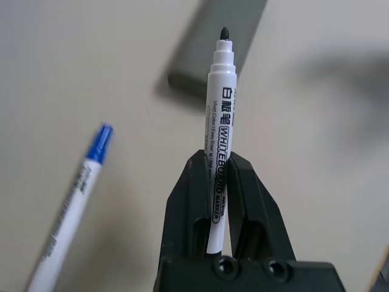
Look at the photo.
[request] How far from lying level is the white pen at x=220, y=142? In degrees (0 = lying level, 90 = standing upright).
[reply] 27°
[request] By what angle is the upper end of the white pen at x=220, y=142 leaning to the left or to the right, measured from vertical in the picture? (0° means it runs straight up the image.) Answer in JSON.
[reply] {"direction": "right", "degrees": 2}
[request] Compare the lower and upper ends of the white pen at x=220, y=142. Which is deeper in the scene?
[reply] The lower end
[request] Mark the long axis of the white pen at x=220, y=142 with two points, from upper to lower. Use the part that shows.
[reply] x=223, y=27 and x=216, y=254
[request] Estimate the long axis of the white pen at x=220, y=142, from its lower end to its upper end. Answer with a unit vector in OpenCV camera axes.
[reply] (0.01, -0.99, -0.14)
